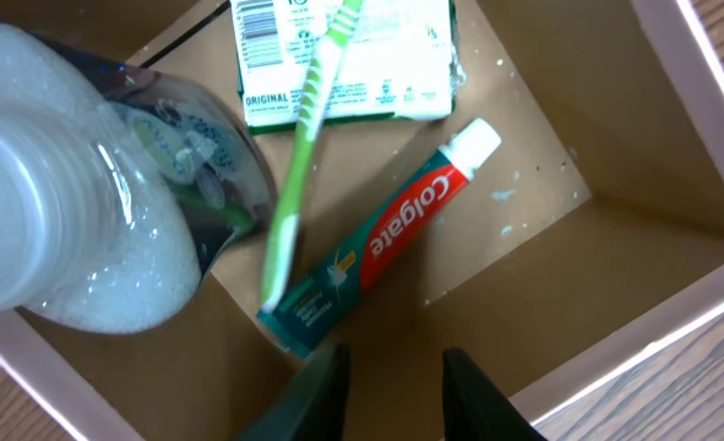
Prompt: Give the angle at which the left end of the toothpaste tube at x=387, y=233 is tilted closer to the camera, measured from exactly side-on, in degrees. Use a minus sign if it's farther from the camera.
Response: -12

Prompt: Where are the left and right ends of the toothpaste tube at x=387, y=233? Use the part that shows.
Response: x=280, y=339 and x=492, y=128

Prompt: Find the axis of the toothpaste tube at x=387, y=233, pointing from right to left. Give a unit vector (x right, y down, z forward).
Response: (-0.68, 0.70, 0.20)

